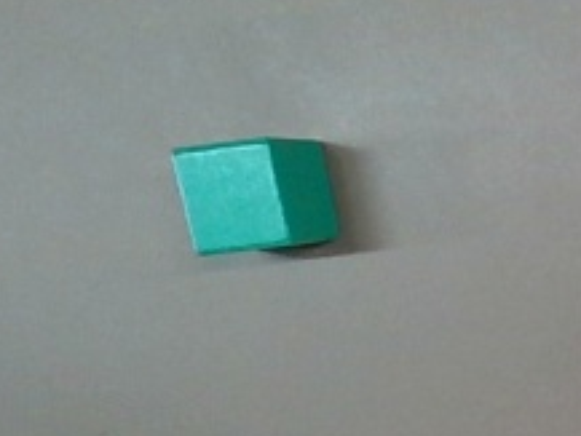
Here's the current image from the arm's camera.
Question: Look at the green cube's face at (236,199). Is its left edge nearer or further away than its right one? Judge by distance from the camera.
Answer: Further away.

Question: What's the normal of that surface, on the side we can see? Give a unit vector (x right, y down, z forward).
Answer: (-0.48, 0.05, -0.88)

